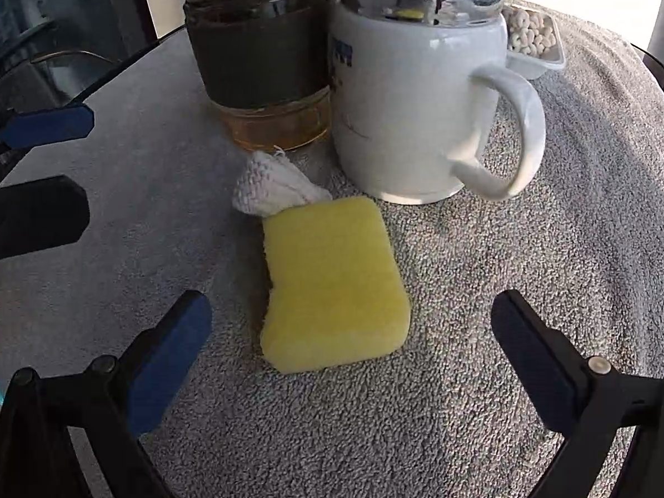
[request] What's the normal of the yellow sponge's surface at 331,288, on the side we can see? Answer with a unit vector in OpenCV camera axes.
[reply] [-0.08, -0.51, -0.86]
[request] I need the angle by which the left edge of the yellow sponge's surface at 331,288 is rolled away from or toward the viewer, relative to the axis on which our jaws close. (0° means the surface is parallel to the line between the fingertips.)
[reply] 2° away
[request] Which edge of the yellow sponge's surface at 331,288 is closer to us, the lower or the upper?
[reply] lower
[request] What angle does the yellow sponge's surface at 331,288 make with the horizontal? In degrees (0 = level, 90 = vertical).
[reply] 2°
